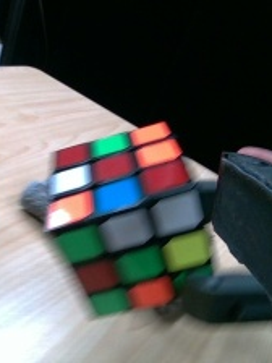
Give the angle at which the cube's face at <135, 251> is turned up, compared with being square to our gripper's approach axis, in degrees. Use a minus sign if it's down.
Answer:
-4
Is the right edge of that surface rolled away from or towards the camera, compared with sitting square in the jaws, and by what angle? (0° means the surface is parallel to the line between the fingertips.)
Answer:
6 deg away from the camera
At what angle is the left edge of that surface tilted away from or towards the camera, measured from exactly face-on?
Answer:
18 deg towards the camera
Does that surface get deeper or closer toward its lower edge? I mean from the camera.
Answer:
deeper
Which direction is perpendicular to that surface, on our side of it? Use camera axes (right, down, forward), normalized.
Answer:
x=0.27, y=0.40, z=-0.87
